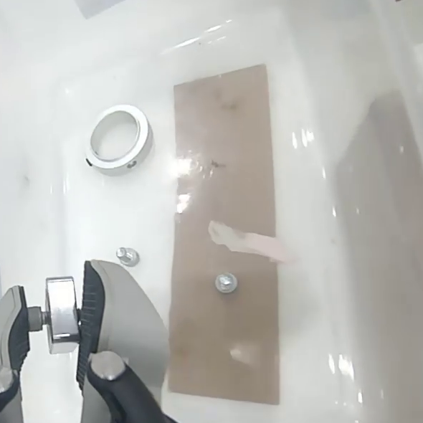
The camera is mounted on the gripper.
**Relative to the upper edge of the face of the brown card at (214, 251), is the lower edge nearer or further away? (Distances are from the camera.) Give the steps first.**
Normal (right, down, forward): (-0.04, -0.32, -0.95)
Result: Nearer.

